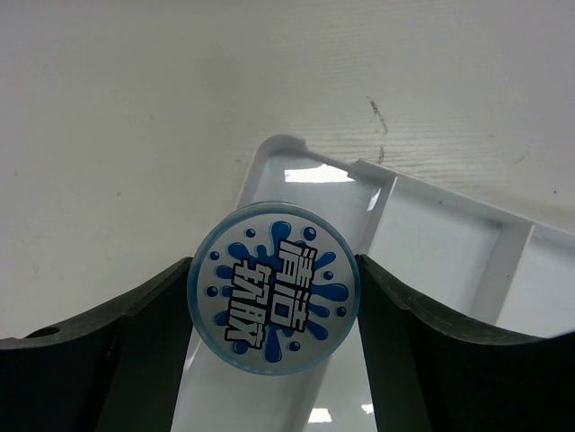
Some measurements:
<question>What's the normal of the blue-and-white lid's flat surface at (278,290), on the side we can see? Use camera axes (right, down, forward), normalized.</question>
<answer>[0.03, 0.06, -1.00]</answer>
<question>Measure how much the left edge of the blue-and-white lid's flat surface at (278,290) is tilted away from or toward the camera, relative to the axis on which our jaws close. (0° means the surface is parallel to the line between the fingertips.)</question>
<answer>Toward by 3°.</answer>
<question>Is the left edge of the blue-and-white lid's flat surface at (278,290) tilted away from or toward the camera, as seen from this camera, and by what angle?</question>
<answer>Toward by 1°.</answer>
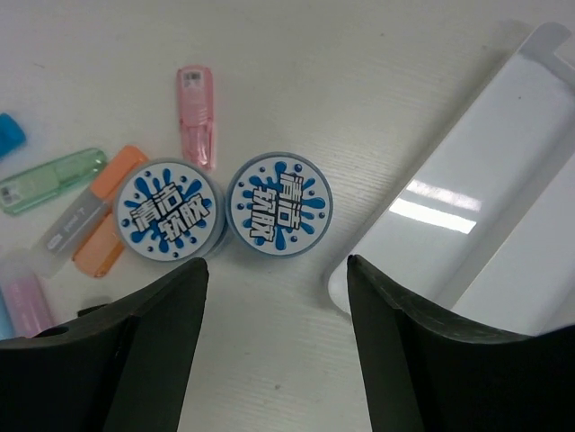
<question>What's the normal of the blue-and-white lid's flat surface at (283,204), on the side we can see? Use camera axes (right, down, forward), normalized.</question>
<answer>[0.01, -0.10, -1.00]</answer>
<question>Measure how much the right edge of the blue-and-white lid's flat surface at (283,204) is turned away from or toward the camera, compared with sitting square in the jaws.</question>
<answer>Away by 1°.</answer>
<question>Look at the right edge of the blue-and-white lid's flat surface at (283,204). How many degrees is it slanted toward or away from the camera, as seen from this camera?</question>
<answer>0°.</answer>
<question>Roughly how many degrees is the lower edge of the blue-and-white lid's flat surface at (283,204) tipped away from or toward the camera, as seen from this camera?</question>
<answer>Toward by 7°.</answer>
